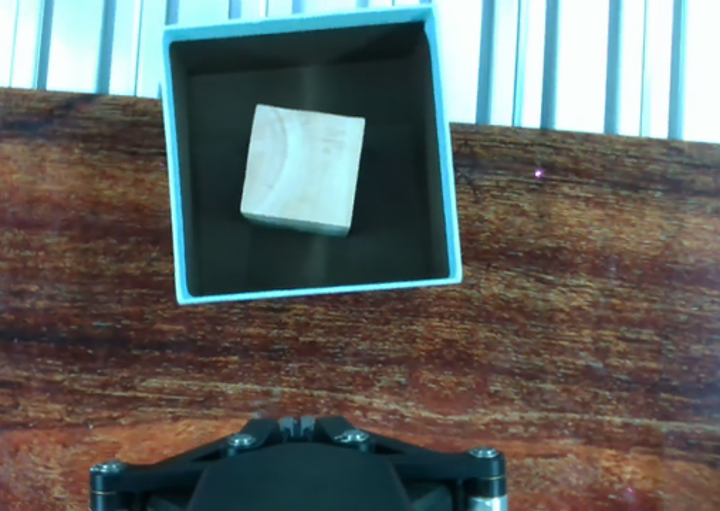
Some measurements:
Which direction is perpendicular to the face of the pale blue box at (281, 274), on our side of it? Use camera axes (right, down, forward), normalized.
(0.09, -0.05, -0.99)
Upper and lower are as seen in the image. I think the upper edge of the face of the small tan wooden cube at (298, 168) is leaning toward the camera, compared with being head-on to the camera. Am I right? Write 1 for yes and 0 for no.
0
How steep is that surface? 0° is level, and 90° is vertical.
1 degree
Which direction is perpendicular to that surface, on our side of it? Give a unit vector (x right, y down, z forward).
(0.07, -0.08, -0.99)
